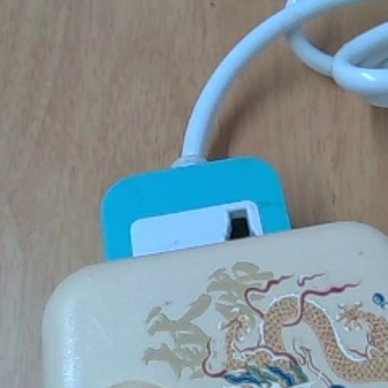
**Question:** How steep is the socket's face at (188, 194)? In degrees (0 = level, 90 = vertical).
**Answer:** 4°

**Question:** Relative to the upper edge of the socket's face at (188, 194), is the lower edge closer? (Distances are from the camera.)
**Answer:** Yes

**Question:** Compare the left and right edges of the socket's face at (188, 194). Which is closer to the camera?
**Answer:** The right edge

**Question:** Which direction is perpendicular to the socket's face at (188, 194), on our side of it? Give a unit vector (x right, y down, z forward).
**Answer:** x=-0.17, y=-0.52, z=-0.83

